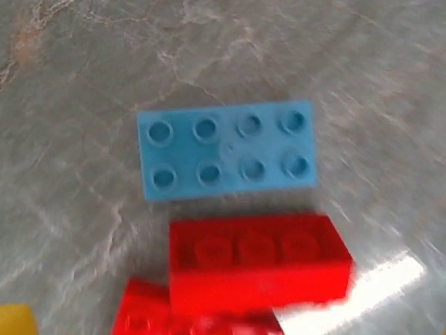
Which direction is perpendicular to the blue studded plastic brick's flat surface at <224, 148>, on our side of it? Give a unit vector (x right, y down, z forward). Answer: [0.10, 0.07, -0.99]
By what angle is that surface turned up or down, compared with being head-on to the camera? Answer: 2 degrees down
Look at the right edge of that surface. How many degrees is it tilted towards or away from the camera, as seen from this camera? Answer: 6 degrees away
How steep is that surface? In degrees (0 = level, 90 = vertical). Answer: 0 degrees
